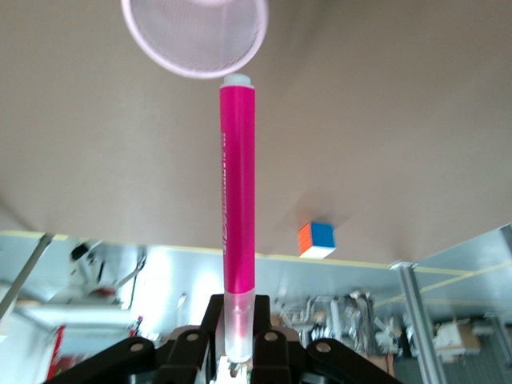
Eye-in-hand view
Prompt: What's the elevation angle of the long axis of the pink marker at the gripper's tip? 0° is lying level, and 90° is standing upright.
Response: 44°.

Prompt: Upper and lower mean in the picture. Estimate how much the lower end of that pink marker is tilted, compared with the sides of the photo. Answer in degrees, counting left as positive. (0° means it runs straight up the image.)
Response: 0

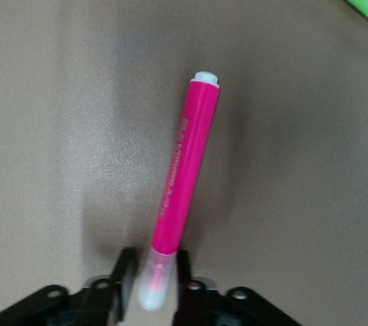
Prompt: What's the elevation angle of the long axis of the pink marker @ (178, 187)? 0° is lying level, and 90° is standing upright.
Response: 1°.

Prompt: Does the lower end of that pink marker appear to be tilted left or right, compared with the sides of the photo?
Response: Left.

